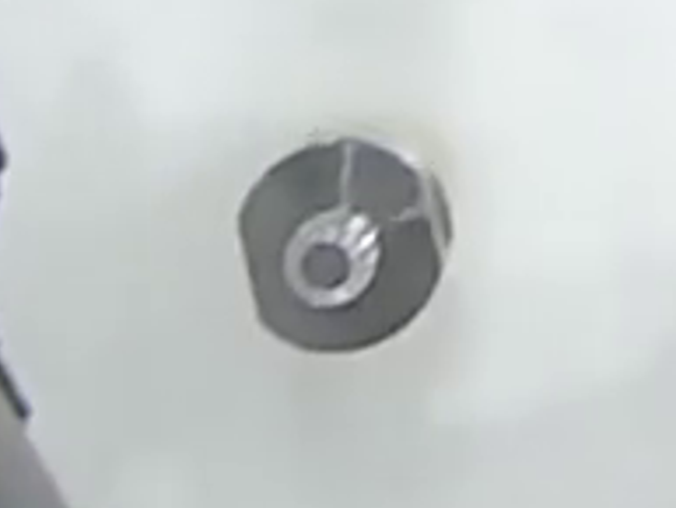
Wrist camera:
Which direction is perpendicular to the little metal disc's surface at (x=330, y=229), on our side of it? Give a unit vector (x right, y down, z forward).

(0.02, -0.12, -0.99)

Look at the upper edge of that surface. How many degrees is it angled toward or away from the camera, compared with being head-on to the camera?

Away by 8°.

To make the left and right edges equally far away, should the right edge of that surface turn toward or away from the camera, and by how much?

Turn it toward the camera by 1°.

